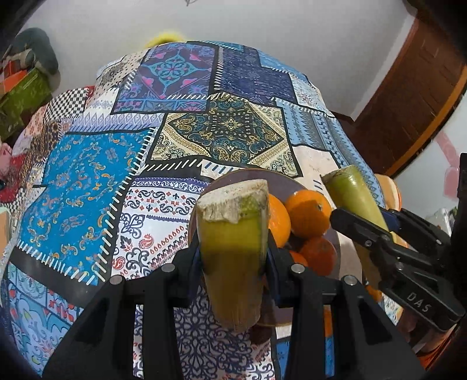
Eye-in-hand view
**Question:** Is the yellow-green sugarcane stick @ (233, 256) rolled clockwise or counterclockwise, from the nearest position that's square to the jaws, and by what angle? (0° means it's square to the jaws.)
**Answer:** counterclockwise by 1°

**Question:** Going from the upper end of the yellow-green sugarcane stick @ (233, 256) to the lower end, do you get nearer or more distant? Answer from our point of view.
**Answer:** more distant

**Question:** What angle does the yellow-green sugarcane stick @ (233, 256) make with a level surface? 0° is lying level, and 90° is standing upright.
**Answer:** 41°

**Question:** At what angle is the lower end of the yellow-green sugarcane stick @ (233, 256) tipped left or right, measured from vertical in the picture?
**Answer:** right by 1°

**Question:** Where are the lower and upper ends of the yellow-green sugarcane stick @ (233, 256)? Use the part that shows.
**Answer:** (234, 331) and (232, 179)

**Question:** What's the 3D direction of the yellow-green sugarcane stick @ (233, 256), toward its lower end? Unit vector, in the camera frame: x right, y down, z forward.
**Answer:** [0.01, 0.97, 0.24]

